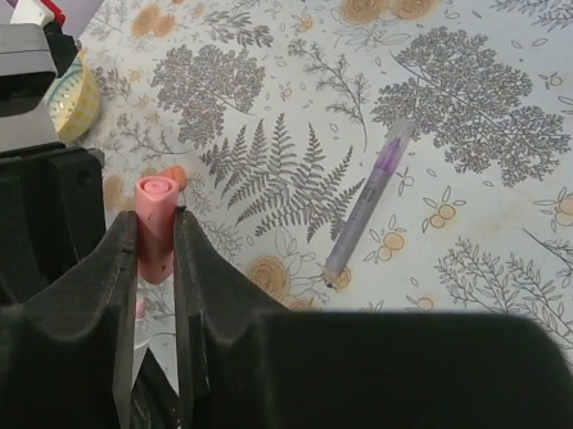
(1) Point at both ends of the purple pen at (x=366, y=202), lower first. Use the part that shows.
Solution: (x=325, y=282) and (x=408, y=119)
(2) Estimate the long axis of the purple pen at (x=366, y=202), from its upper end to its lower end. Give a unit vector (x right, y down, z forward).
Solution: x=-0.45, y=0.89, z=0.00
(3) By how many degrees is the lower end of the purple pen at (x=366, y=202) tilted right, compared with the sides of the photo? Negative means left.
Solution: -27
